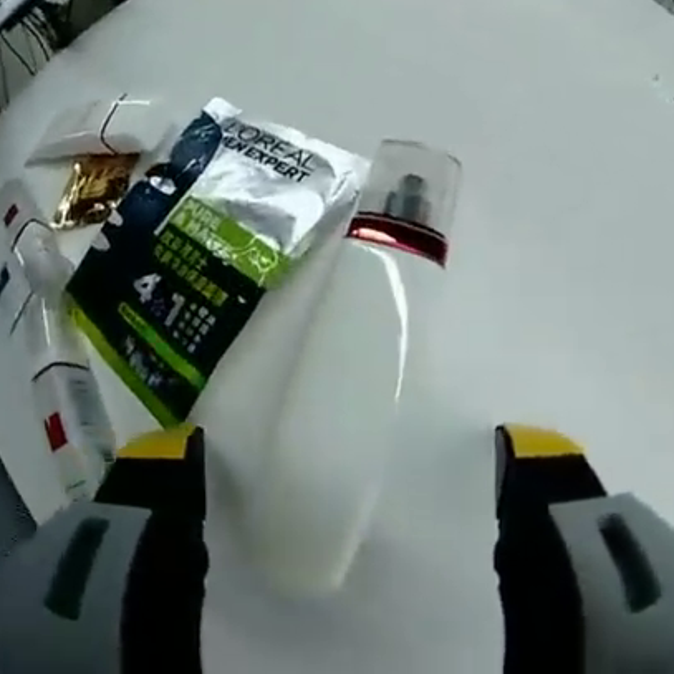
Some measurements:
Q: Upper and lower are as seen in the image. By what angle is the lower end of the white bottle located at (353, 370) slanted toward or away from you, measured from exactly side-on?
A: 4 deg toward
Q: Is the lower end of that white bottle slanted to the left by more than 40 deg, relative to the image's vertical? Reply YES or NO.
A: NO
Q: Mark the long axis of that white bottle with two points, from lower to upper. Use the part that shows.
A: (280, 589) and (417, 144)
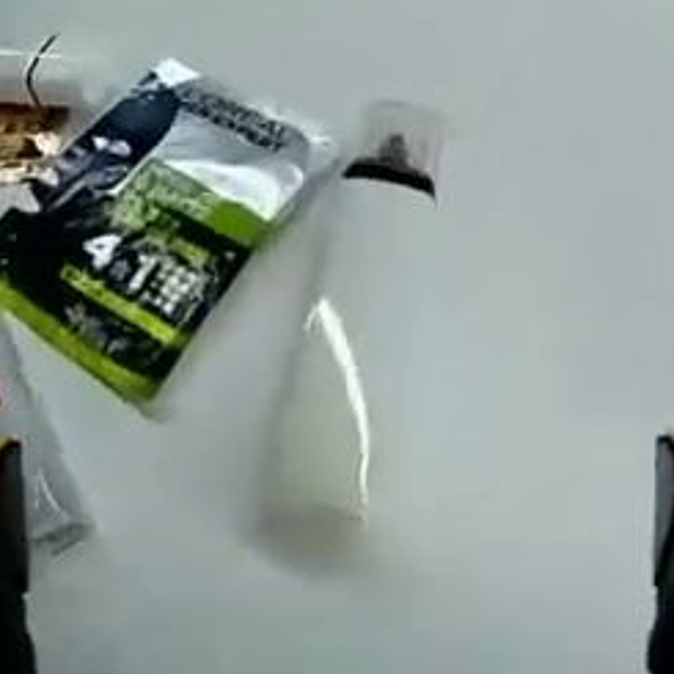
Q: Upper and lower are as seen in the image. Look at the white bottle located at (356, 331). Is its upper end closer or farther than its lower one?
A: farther
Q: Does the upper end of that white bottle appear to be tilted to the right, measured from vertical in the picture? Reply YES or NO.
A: YES
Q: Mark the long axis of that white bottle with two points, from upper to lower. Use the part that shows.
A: (406, 105) and (302, 553)
